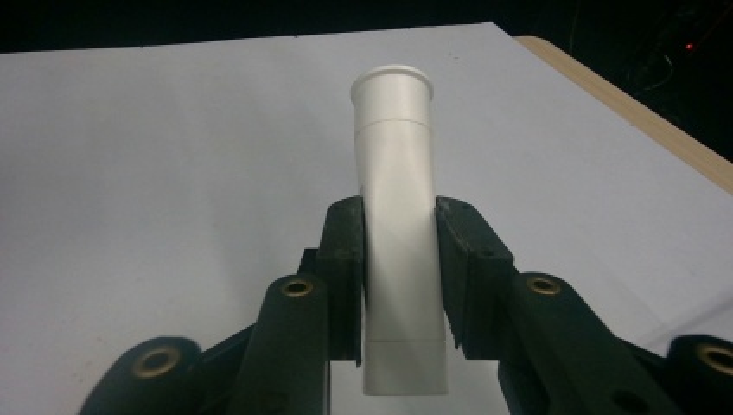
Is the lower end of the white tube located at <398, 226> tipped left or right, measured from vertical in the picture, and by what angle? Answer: Right by 5 degrees.
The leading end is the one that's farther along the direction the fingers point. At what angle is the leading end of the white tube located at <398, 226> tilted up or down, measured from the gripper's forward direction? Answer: Up by 53 degrees.
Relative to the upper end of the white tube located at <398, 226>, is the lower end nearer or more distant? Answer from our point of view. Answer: Nearer.
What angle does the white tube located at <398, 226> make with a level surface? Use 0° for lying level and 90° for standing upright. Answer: 21 degrees.
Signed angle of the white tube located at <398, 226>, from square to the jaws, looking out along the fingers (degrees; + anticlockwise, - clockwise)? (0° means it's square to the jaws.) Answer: 4
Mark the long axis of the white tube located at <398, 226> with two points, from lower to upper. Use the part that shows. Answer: <412, 395> and <384, 65>
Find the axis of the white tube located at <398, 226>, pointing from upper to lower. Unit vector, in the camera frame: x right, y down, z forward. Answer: x=0.05, y=0.94, z=-0.33
